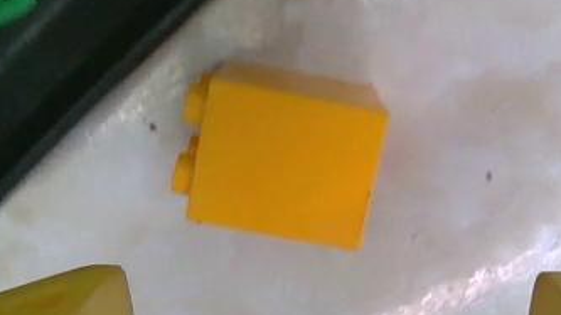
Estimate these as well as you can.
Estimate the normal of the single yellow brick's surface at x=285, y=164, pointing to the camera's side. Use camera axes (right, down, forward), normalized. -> x=-0.04, y=0.27, z=-0.96
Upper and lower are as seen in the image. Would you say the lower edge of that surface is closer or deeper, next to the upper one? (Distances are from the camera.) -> deeper
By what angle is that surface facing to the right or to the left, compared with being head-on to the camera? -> left by 2 degrees
